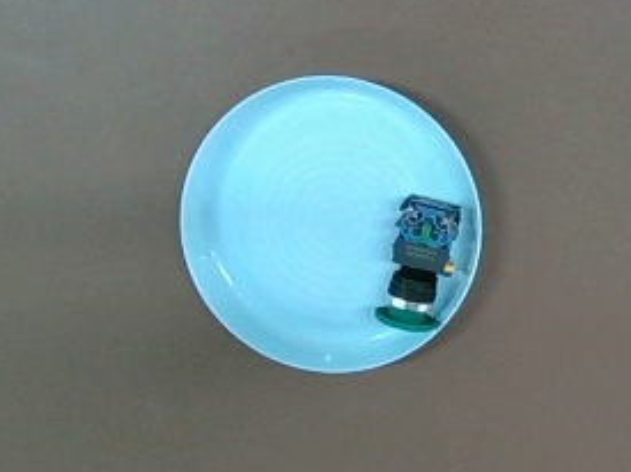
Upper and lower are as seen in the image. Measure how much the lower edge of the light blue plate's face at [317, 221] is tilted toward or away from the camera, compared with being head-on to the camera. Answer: Away by 11 degrees
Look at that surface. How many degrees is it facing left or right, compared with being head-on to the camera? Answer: Left by 15 degrees
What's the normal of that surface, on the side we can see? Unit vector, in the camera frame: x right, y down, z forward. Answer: x=-0.26, y=0.20, z=-0.94
